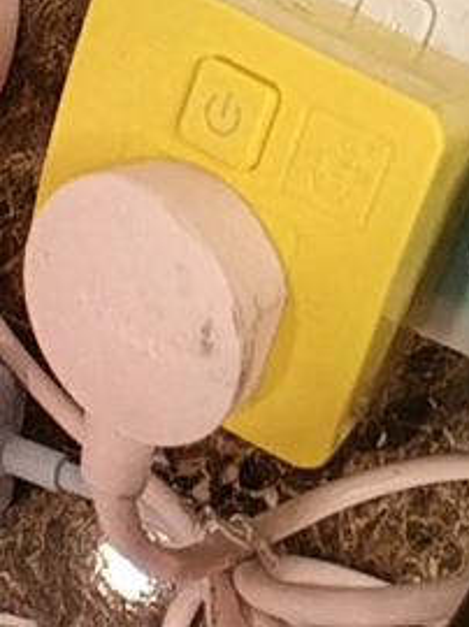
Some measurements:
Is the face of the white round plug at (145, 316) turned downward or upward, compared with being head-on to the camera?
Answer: Down.
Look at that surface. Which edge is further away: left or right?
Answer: Left.
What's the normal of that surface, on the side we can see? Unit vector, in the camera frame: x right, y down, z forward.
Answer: (-0.48, 0.32, -0.81)
